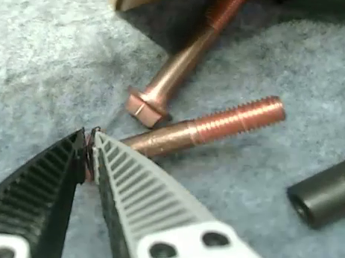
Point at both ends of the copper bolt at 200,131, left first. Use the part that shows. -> 125,152 and 283,107
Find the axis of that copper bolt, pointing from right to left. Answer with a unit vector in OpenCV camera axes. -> [-0.95, 0.29, 0.09]
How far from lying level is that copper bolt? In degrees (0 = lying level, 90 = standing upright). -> 13 deg
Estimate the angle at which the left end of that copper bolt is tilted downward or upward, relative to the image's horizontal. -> 16 deg downward
